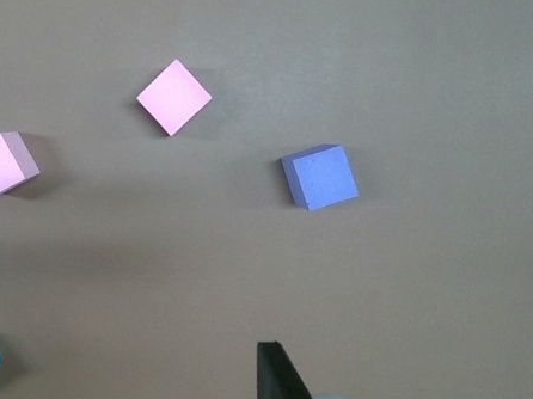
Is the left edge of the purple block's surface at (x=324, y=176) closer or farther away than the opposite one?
Closer.
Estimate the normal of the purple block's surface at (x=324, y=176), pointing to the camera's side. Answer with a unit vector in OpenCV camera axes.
x=0.15, y=0.14, z=-0.98
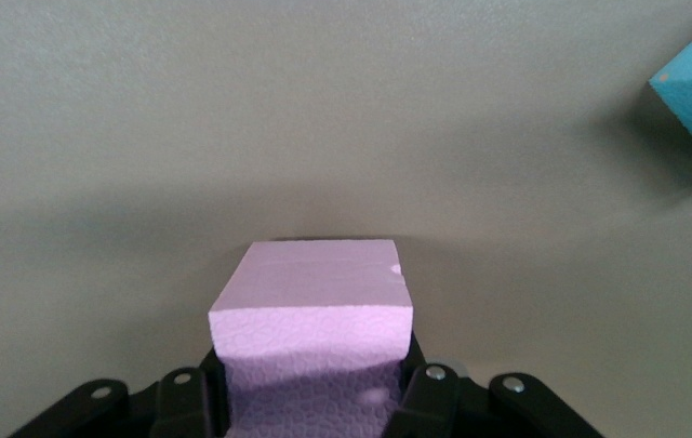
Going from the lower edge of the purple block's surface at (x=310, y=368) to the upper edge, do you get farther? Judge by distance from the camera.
No.
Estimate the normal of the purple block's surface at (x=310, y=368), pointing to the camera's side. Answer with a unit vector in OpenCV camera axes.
x=0.01, y=0.27, z=-0.96
